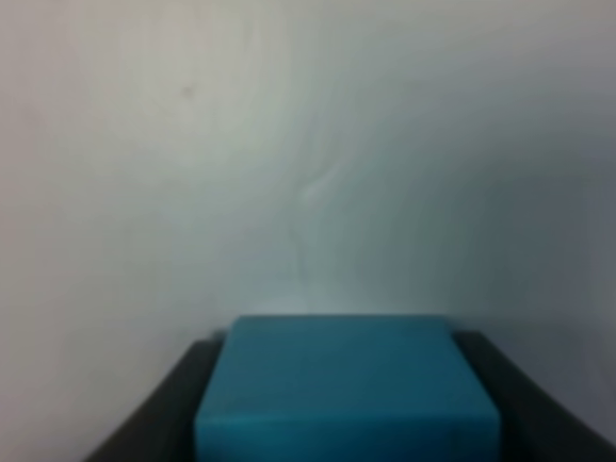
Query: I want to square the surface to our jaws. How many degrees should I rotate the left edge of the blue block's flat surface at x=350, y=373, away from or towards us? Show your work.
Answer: Normal (right, down, forward): (0.00, -0.94, -0.33)
Line between the fingertips: (1.00, 0.00, 0.03)
Result: turn it towards us by 1°
